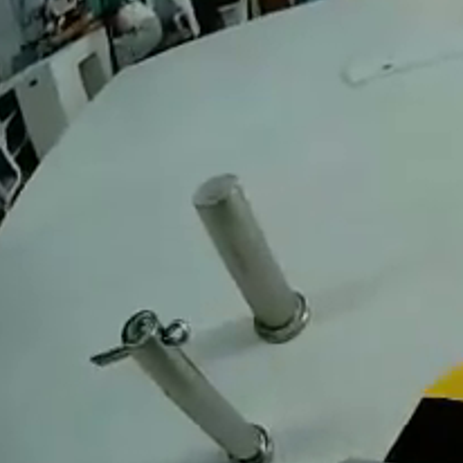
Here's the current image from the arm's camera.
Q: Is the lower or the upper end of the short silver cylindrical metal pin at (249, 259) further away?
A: Lower.
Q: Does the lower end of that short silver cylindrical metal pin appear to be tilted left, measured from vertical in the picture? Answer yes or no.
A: No.
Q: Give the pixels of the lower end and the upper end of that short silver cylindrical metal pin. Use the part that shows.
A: (292, 337) and (213, 178)
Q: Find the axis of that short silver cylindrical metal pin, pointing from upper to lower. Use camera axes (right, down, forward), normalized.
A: (0.40, 0.79, 0.46)
